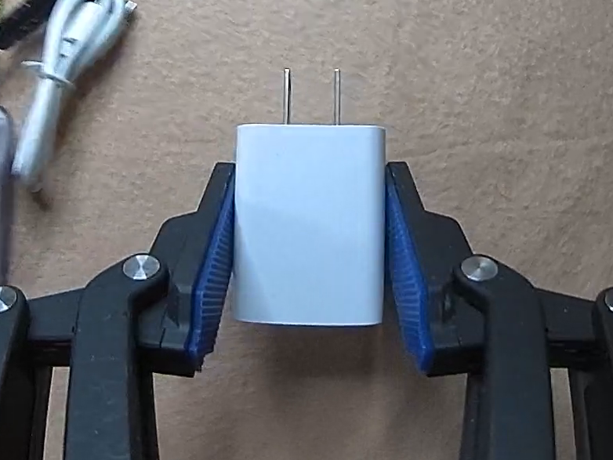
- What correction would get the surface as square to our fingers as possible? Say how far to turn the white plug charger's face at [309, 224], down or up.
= Turn it 34° down.
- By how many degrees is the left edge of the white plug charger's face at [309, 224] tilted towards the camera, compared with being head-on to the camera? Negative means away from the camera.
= -3
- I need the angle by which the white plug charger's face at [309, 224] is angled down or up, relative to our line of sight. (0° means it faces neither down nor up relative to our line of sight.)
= 1° down.
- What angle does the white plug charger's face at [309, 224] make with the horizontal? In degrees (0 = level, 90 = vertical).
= 4°.
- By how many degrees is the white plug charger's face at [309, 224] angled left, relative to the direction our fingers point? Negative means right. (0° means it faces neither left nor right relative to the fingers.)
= 4
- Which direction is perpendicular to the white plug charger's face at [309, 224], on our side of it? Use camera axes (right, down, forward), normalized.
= (-0.06, 0.04, -1.00)
